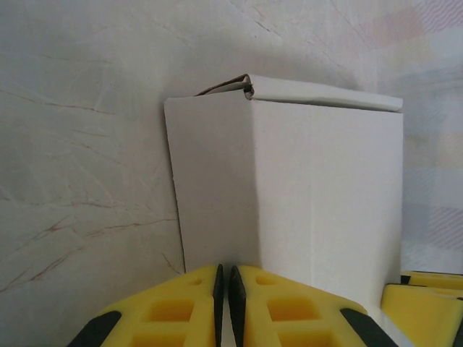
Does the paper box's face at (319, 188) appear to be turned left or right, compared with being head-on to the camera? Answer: Right.
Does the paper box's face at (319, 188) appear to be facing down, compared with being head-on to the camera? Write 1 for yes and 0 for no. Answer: 1
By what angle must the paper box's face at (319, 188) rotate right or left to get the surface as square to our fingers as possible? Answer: Turn it left by 43 degrees.
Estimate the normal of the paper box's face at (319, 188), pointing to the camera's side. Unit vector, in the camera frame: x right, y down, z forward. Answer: x=0.67, y=0.07, z=-0.74
